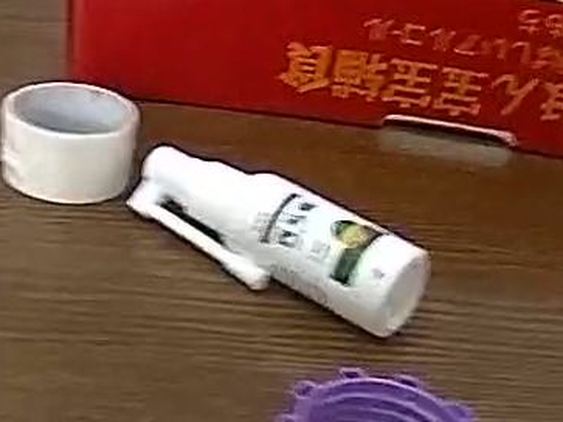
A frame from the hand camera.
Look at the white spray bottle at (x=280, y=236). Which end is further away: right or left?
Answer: Left.
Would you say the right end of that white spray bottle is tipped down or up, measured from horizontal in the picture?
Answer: Down.
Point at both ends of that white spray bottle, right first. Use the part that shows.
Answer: (x=419, y=302) and (x=139, y=172)
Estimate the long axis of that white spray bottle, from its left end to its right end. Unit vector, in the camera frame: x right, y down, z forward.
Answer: (0.79, 0.34, -0.50)
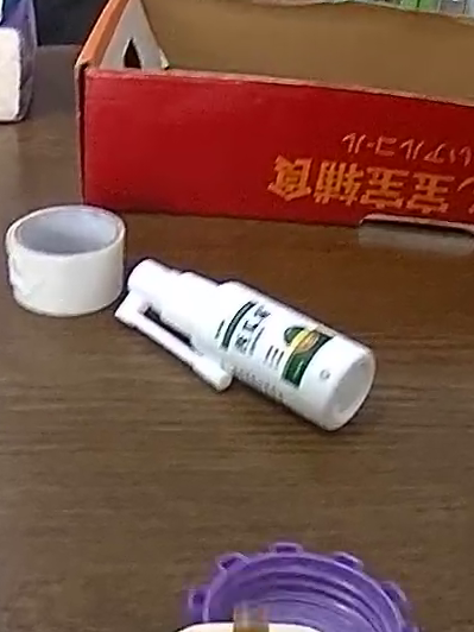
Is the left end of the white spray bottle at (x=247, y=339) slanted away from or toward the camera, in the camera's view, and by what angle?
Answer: 35° away.
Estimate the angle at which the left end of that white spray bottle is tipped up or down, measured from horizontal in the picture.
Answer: 26° up.
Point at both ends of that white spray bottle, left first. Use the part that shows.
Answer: (x=126, y=282) and (x=367, y=398)
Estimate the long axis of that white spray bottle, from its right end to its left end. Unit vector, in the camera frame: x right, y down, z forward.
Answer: (-0.74, -0.35, 0.58)
